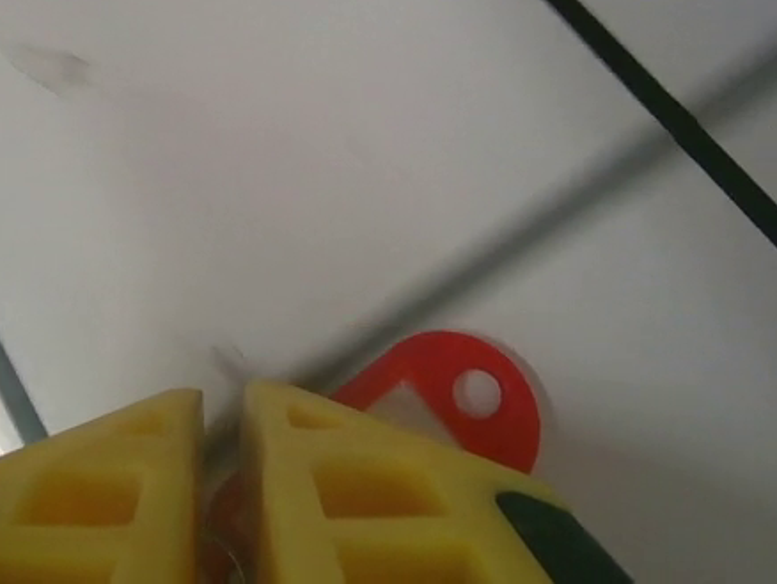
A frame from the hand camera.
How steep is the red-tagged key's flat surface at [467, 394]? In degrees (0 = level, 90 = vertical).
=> 2°
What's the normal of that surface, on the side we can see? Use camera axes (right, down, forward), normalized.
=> [0.03, -0.07, -1.00]
